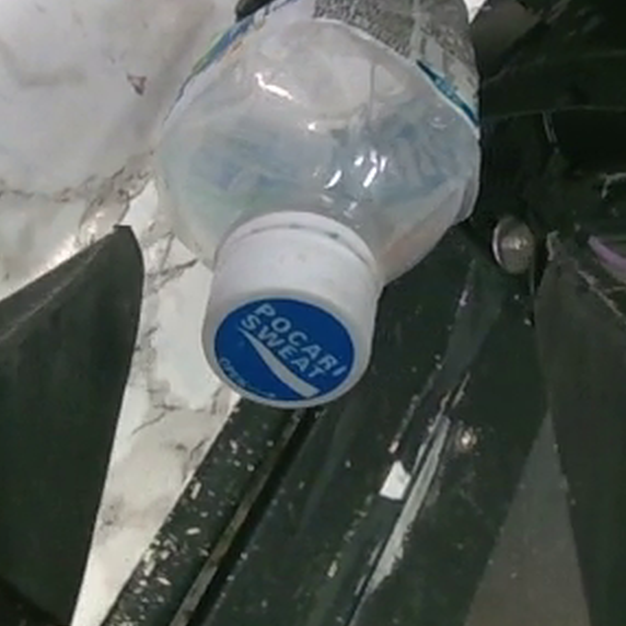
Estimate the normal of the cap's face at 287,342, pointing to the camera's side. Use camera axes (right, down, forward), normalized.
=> x=-0.13, y=0.59, z=-0.80
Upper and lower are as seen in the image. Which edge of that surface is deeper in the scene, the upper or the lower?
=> lower
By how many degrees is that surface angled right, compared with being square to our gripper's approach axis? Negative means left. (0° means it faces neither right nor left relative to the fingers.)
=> -4
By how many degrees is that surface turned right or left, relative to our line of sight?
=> left by 11°
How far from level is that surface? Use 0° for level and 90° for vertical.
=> 55°
